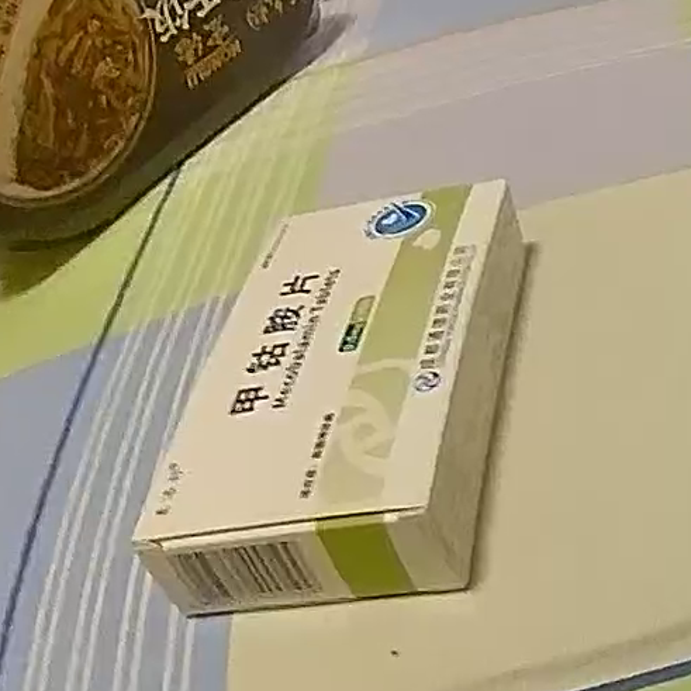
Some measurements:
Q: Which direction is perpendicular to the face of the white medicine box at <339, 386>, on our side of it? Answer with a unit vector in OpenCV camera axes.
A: [-0.33, -0.77, -0.55]
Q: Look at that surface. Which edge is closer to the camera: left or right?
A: right
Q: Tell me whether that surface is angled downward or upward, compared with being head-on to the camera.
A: up
